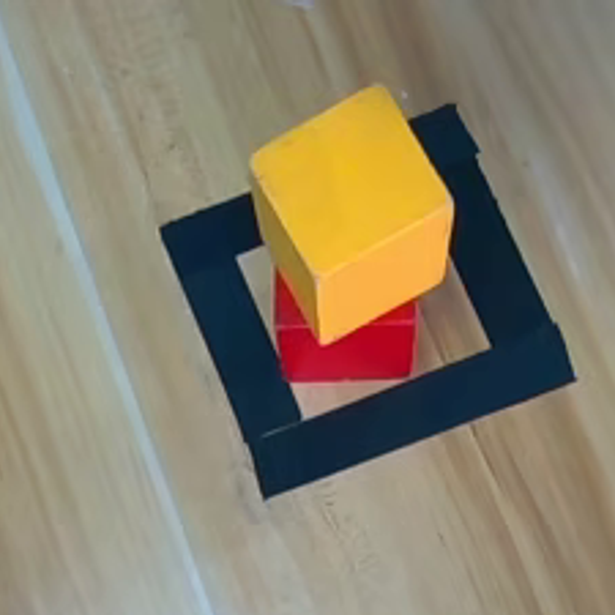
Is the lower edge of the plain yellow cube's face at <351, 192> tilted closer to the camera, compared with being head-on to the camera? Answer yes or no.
Yes
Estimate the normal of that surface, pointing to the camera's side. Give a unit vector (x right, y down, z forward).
x=-0.09, y=-0.44, z=-0.89
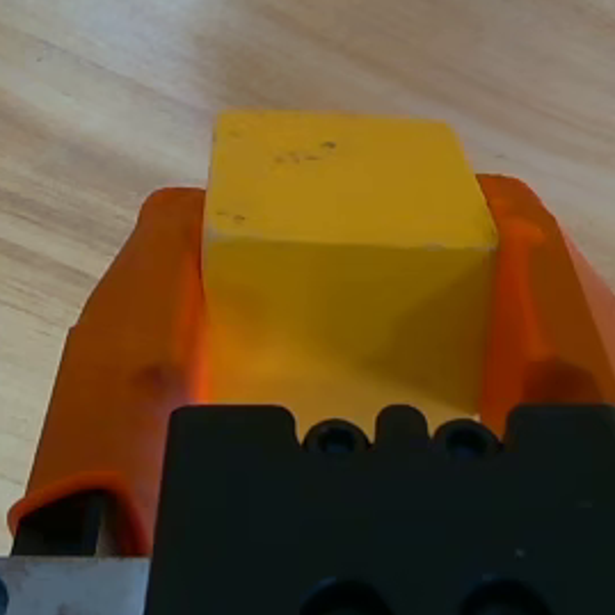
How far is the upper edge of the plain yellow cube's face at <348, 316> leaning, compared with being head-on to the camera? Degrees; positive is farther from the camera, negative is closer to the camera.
-38
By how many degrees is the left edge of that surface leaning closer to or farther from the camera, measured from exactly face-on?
4° closer
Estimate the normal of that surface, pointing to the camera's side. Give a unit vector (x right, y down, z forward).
x=0.02, y=0.61, z=-0.79
